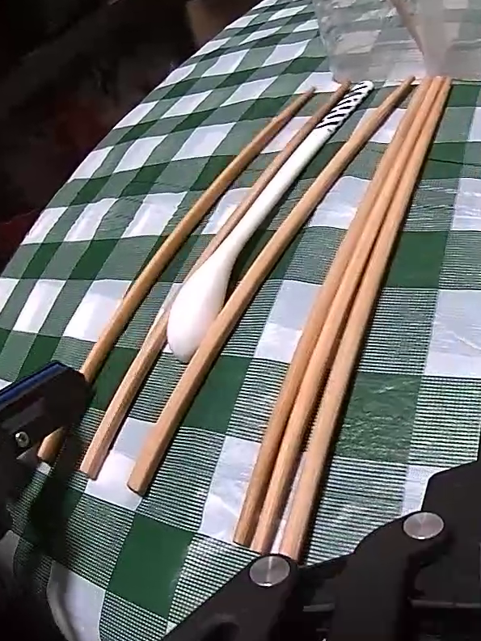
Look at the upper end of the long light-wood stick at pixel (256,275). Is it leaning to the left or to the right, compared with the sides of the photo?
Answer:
right
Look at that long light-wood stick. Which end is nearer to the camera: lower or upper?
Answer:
lower
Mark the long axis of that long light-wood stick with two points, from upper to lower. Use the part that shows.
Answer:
(410,79) and (136,492)
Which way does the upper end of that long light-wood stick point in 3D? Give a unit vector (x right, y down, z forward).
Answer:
[0.51, -0.78, 0.36]
